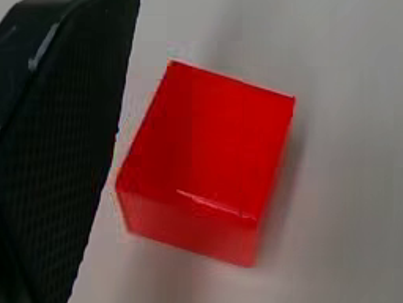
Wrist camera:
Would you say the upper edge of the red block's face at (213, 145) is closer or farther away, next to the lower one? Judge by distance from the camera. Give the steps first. Normal (right, down, forward): x=0.00, y=-0.34, z=-0.94
Result: farther away
